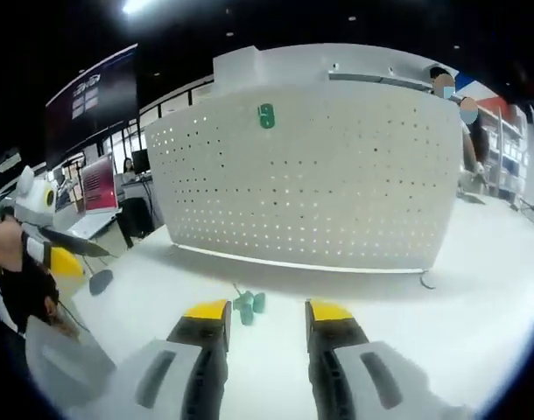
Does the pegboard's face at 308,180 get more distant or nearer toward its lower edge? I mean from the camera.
more distant
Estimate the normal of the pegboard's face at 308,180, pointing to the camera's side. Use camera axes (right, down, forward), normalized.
x=-0.31, y=0.40, z=-0.86
